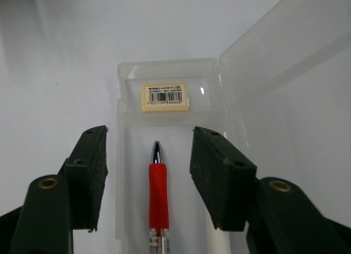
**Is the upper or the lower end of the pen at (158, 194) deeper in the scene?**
upper

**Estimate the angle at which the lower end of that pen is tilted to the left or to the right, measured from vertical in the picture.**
2 degrees right

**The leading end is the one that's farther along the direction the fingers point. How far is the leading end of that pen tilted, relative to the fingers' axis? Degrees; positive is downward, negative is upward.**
-46

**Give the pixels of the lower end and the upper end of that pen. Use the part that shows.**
(159, 253) and (156, 141)

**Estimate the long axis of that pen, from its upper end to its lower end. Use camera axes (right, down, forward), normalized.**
(0.06, 0.90, -0.43)

